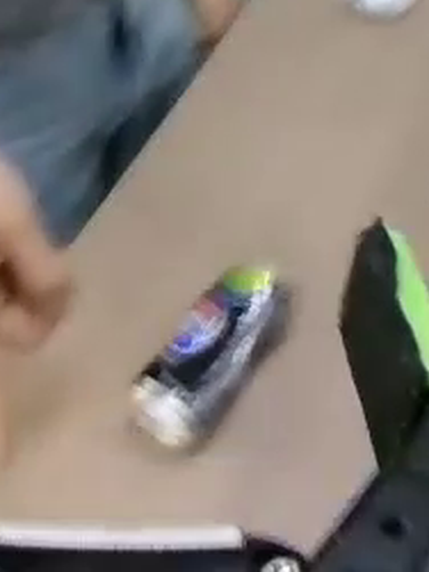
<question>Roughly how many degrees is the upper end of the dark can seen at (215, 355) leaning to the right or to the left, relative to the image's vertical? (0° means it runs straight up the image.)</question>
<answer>right by 36°</answer>
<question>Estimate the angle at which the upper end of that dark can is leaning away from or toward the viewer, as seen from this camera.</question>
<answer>away by 18°</answer>
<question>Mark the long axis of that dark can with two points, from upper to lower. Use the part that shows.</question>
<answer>(275, 271) and (152, 437)</answer>
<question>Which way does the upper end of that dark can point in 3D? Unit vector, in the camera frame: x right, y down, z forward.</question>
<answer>[0.55, -0.75, 0.37]</answer>
